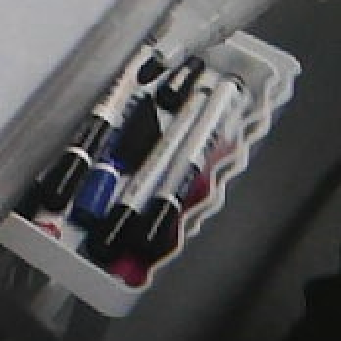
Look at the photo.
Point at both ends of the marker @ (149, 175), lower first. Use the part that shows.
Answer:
(95, 262) and (205, 87)
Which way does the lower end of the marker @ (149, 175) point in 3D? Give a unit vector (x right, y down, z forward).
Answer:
(-0.36, 0.61, -0.71)
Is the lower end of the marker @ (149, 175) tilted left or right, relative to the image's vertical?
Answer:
Left
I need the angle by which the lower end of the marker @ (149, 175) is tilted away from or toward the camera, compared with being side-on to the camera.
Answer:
Toward by 45°
